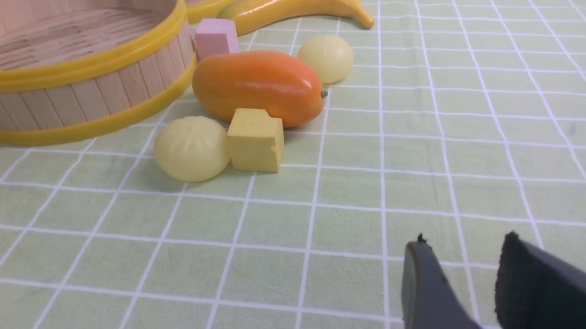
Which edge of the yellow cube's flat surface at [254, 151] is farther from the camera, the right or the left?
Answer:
left
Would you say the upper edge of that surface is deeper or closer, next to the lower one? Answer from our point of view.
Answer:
closer
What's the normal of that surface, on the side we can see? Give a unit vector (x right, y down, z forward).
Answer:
x=-0.13, y=0.67, z=-0.73
